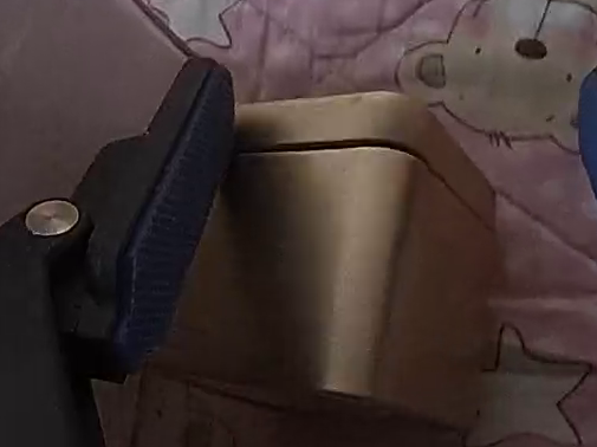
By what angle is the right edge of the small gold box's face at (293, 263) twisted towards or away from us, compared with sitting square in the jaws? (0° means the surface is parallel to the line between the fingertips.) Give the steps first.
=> Normal (right, down, forward): (-0.45, -0.17, -0.88)
Line between the fingertips: (0.99, 0.03, -0.12)
Result: 20° towards us.
